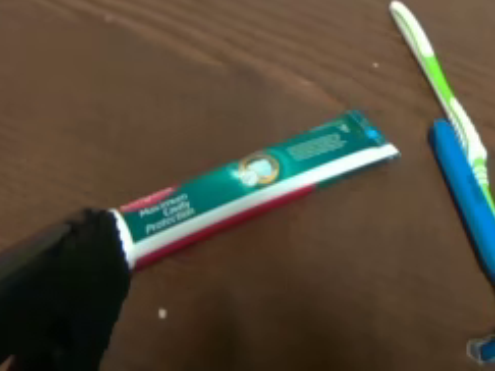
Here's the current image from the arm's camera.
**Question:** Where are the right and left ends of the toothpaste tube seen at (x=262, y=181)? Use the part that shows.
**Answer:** (x=386, y=123) and (x=122, y=245)

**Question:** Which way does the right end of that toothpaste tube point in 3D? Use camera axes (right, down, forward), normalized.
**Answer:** [0.80, -0.35, 0.48]

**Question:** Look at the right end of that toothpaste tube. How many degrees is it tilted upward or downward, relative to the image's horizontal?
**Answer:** Up by 25 degrees

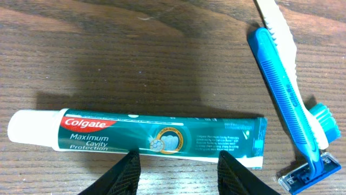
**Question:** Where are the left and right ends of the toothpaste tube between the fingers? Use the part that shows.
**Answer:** (x=8, y=126) and (x=267, y=143)

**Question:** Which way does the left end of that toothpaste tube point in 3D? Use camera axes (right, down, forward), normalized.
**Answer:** [-0.99, -0.09, -0.09]

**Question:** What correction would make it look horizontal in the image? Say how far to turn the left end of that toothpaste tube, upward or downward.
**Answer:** Turn it down by 4 degrees

